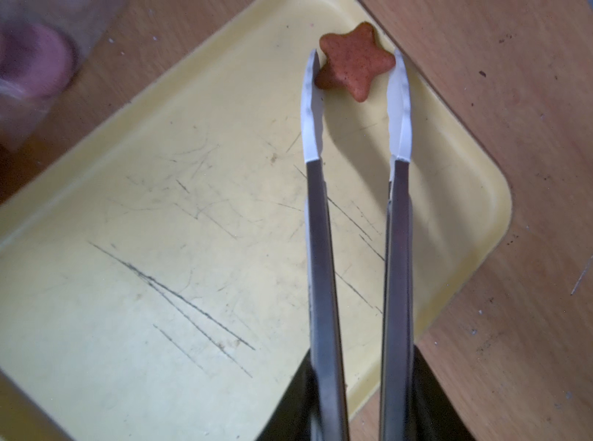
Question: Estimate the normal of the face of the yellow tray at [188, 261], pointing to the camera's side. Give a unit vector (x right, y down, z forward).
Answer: (-0.10, -0.05, -0.99)

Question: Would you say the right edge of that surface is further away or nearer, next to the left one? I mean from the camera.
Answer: nearer

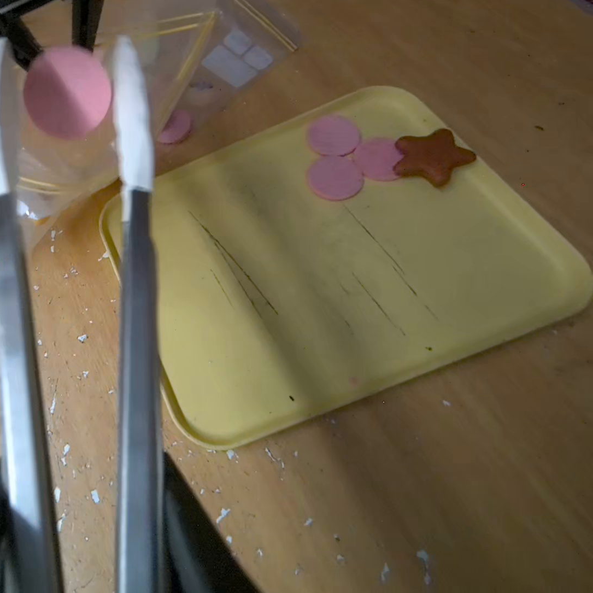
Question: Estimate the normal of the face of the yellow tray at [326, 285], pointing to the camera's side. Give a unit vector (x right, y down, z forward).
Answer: (0.29, -0.34, -0.89)

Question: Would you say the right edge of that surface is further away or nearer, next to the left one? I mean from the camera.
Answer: further away

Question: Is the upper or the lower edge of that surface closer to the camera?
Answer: lower

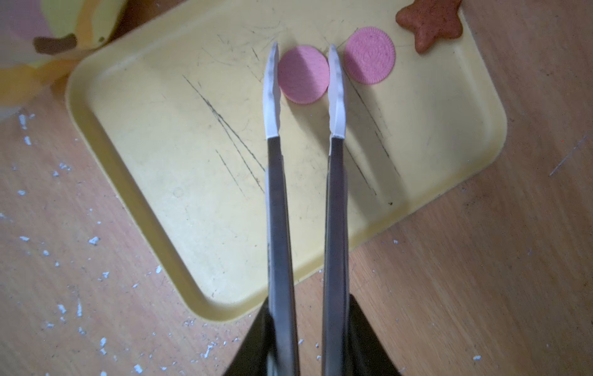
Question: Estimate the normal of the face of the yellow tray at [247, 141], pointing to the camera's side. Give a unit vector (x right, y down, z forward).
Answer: (0.03, 0.08, -1.00)

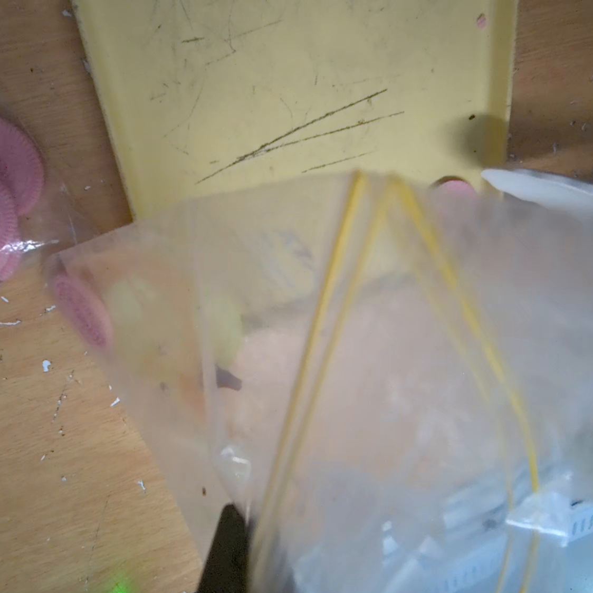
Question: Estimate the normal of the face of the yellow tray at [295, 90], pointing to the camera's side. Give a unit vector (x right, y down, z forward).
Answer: (0.37, 0.28, -0.88)

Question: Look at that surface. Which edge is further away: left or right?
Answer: right

